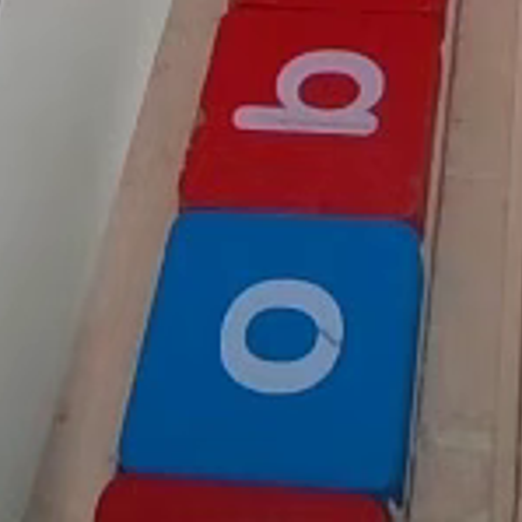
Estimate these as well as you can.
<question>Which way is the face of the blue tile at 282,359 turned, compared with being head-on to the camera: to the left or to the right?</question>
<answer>Left</answer>
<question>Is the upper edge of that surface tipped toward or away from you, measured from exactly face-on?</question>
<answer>Away</answer>
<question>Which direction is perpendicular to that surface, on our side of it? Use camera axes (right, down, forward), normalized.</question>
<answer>(-0.15, -0.49, -0.86)</answer>
